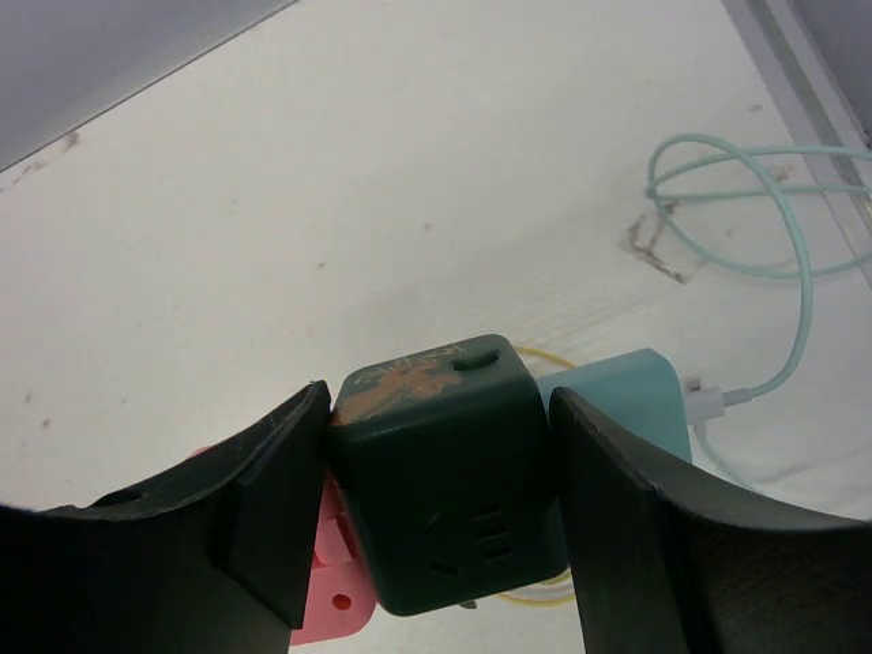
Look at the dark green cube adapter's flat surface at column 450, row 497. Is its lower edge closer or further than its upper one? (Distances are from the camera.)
further

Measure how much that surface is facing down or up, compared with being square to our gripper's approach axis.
35 deg up

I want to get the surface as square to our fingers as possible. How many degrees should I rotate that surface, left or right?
turn it 4 deg left

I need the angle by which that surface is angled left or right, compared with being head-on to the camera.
4 deg right

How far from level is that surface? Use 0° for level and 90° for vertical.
26 deg

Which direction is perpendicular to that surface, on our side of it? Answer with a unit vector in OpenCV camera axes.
(0.03, 0.25, -0.97)

